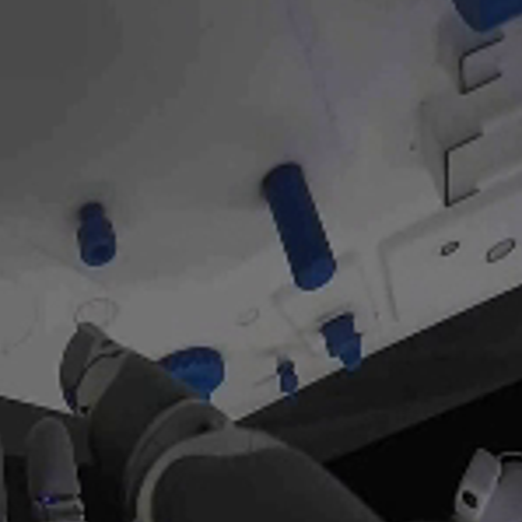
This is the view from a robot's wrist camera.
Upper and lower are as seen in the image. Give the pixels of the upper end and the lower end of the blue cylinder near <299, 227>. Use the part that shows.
<277, 167> and <319, 287>
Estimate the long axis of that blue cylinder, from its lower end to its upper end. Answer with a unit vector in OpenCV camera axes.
x=-0.34, y=-0.86, z=0.39
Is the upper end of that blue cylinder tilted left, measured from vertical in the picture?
yep
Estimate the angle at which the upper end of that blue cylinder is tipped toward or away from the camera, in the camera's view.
24 degrees away
